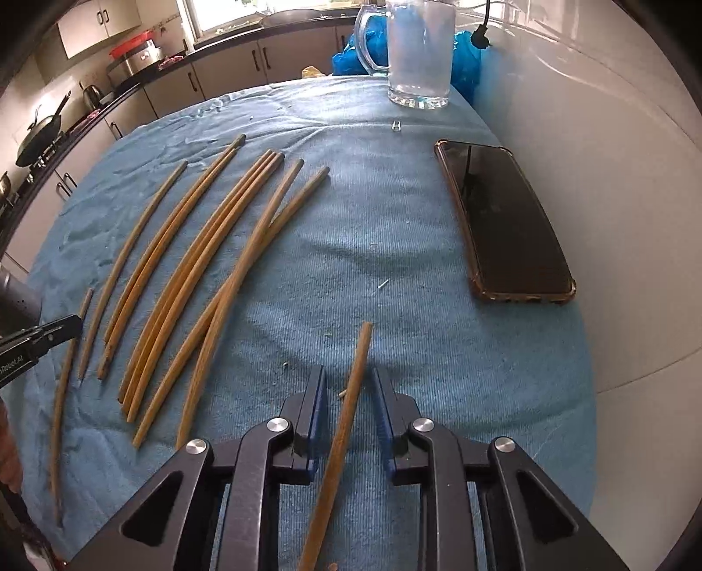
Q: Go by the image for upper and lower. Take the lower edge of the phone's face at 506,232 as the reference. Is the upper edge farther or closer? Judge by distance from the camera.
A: Farther.
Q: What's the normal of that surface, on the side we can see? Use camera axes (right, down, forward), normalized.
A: (-0.12, -0.48, -0.87)
